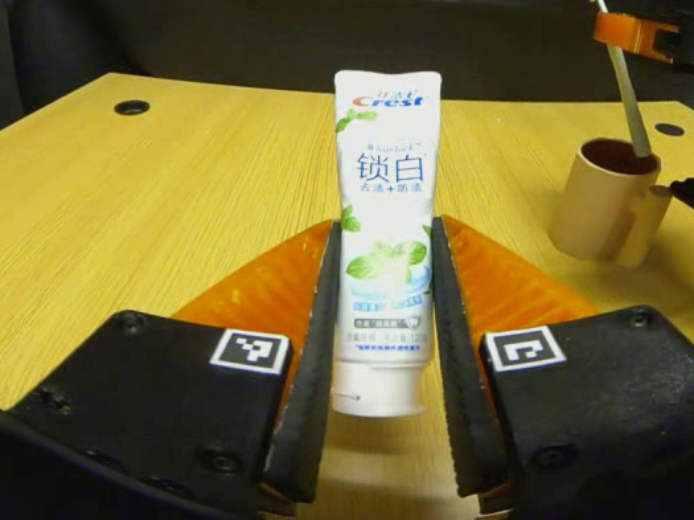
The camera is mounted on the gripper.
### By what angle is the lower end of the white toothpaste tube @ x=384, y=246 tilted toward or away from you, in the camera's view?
away by 3°

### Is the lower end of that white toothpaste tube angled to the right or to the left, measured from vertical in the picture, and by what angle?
0°

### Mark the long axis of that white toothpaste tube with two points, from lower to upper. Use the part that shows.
x=384, y=416 and x=385, y=71

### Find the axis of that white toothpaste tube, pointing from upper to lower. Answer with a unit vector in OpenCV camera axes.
(-0.02, 1.00, 0.08)

